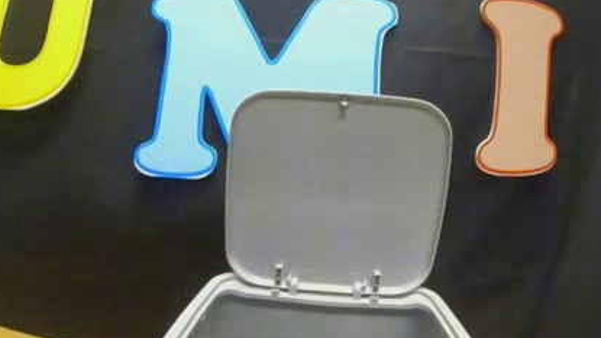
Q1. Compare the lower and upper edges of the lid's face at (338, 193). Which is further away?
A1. Lower.

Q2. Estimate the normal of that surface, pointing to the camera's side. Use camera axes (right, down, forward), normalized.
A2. (-0.05, 0.16, -0.99)

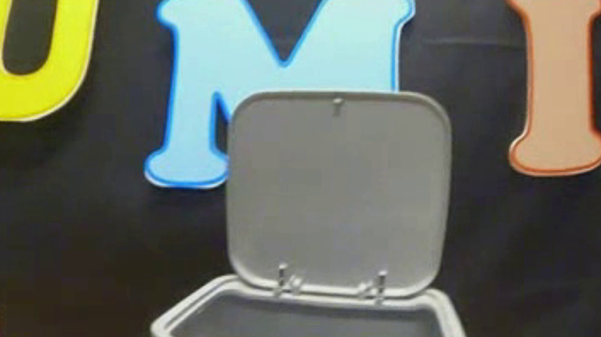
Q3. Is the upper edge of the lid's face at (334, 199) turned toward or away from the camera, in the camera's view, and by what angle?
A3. 10° toward.

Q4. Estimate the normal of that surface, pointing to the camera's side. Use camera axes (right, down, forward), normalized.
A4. (-0.15, 0.12, -0.98)

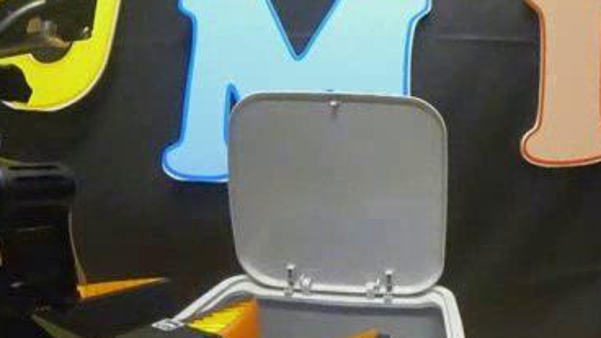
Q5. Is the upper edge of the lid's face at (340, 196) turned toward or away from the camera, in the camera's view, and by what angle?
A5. 14° toward.

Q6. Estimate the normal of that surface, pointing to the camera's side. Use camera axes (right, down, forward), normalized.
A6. (-0.22, 0.17, -0.96)

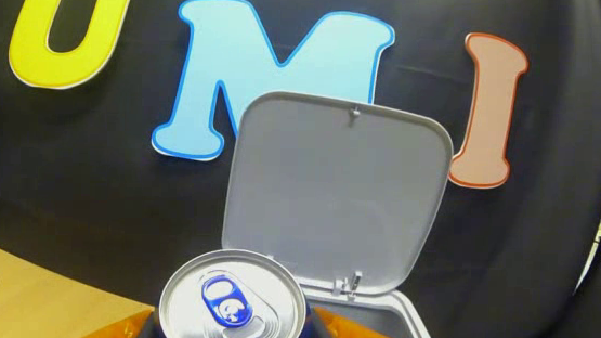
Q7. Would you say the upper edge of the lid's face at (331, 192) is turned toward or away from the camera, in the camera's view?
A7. Toward.

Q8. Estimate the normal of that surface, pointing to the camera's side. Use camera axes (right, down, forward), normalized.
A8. (-0.03, 0.21, -0.98)

